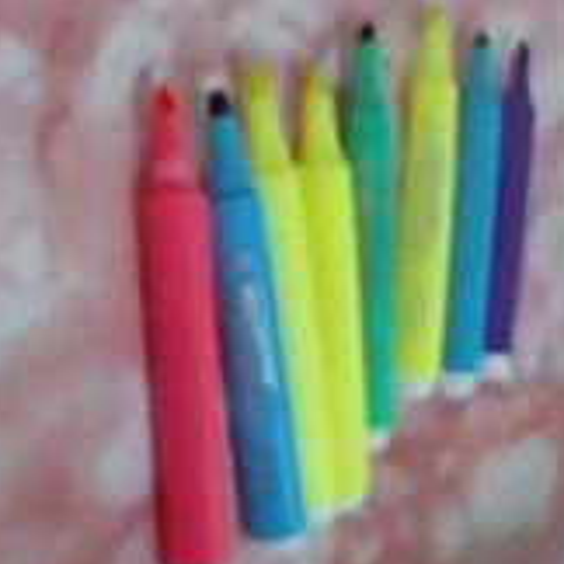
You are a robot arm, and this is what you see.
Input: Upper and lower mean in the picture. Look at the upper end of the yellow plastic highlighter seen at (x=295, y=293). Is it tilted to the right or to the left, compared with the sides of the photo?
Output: Left.
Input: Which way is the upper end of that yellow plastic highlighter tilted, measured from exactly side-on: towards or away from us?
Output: Towards.
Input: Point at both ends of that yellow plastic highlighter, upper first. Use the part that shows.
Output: (x=257, y=70) and (x=327, y=514)
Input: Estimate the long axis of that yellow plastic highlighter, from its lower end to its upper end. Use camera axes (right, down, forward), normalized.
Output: (-0.16, -0.97, -0.20)
